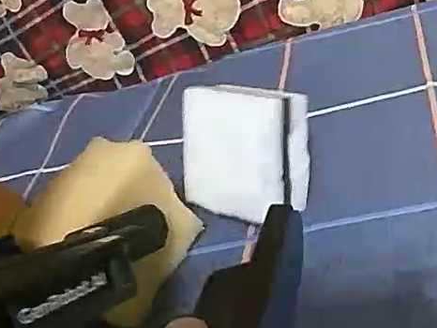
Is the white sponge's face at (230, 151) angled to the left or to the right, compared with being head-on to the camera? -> to the left
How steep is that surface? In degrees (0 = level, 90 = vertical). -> 57 deg
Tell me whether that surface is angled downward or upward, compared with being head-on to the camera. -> downward
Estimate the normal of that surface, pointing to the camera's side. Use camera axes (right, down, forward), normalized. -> (-0.64, 0.15, -0.75)
